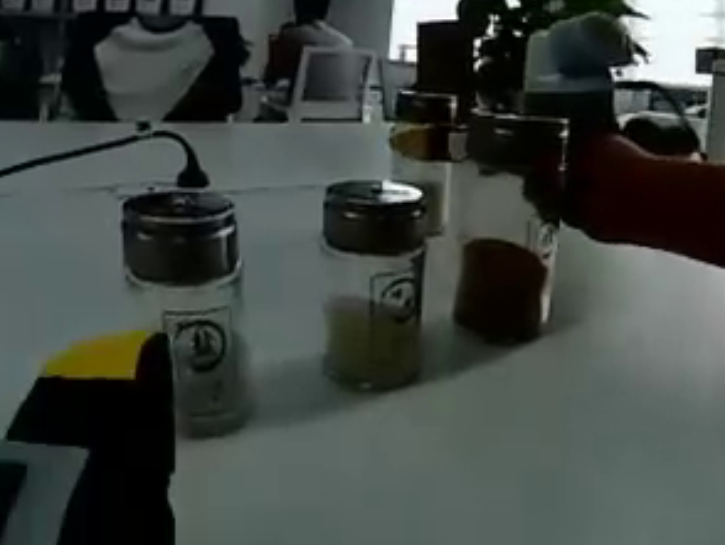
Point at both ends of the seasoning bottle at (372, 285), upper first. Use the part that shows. (373, 180) and (373, 388)
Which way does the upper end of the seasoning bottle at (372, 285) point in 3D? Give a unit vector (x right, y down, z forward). (0.01, -0.94, -0.34)
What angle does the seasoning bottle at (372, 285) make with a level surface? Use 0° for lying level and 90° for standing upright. 87 degrees
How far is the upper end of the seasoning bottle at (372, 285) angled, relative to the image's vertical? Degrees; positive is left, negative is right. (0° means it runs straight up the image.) 0
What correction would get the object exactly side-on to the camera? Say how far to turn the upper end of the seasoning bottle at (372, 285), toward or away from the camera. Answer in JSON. {"turn": "away", "degrees": 22}
